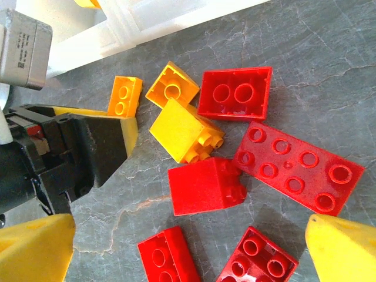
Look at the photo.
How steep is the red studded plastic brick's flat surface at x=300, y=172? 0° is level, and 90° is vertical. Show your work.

Normal (right, down, forward): [-0.56, -0.12, -0.82]
Up: [-0.57, -0.11, -0.82]
Result: 1 deg

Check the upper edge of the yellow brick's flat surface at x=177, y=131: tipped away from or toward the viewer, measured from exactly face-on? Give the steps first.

Normal (right, down, forward): [-0.56, -0.11, -0.82]
Result: away

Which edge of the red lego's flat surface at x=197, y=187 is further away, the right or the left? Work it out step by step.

Normal (right, down, forward): [-0.56, -0.10, -0.82]
Result: left

